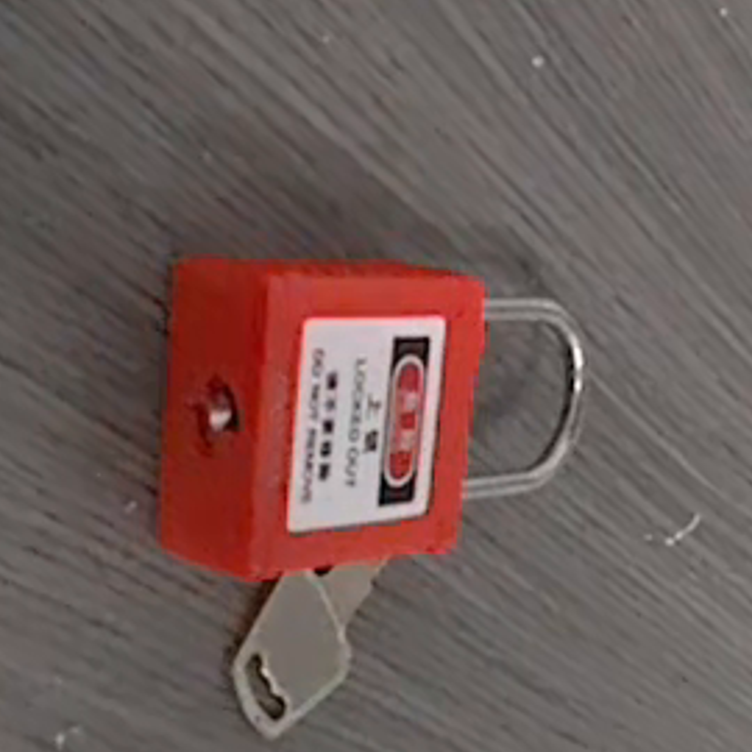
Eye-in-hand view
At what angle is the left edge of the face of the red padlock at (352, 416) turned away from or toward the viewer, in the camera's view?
toward by 48 degrees
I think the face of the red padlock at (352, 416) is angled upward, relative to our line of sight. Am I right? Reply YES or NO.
NO
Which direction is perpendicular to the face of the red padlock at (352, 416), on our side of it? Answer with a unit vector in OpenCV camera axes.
(0.74, 0.15, -0.65)
